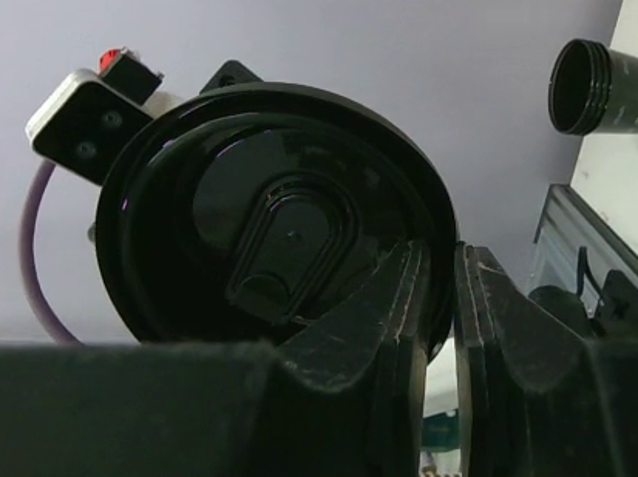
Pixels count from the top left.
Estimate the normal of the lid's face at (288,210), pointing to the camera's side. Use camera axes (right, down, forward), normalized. (-0.28, 0.48, -0.83)
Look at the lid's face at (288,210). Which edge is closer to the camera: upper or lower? The upper edge
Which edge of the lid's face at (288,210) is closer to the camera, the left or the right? The right edge
